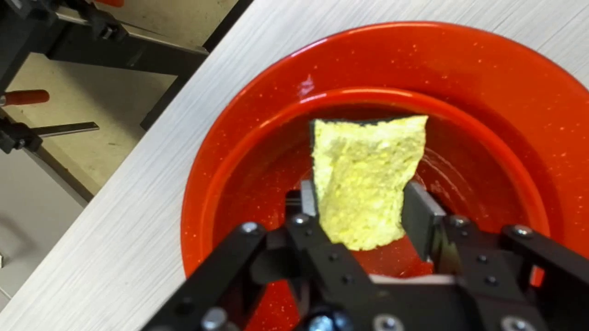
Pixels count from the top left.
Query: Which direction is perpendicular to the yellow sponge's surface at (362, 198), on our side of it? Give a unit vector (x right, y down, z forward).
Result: [0.10, 0.27, -0.96]
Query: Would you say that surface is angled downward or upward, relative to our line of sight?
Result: Down
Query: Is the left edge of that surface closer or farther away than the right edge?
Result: Closer
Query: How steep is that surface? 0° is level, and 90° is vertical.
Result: 15 degrees
